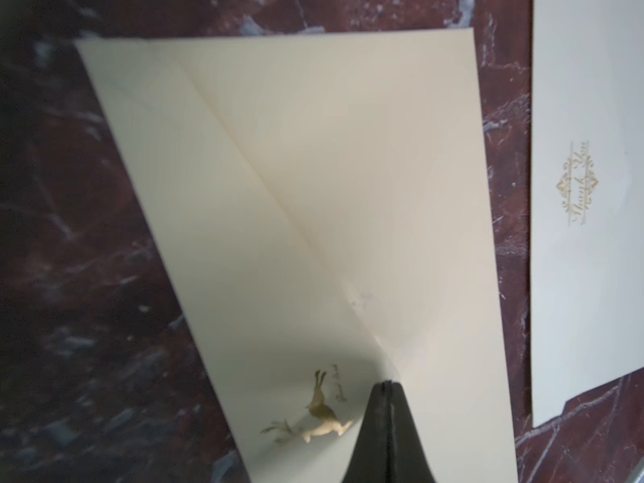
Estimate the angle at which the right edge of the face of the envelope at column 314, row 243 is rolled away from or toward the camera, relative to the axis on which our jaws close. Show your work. Normal (right, down, forward): (0.13, 0.15, -0.98)
Line between the fingertips: (0.97, 0.00, -0.23)
Result: away from the camera by 21°
